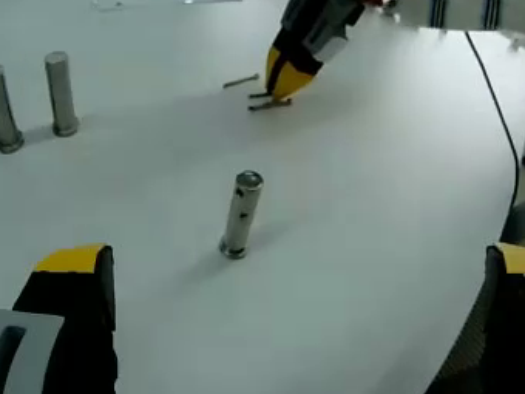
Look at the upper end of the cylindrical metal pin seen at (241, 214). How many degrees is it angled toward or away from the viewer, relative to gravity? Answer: 0 deg
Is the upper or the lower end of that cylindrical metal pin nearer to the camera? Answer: upper
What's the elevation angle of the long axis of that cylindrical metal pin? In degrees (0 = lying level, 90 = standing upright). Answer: 89 deg
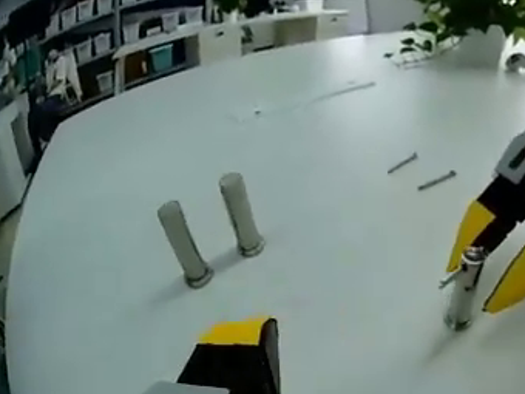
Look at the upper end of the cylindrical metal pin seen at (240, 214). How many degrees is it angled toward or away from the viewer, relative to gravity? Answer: away by 1 deg
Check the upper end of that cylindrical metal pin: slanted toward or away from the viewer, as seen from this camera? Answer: toward
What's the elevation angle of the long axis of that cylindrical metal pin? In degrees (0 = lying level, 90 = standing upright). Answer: 89 deg
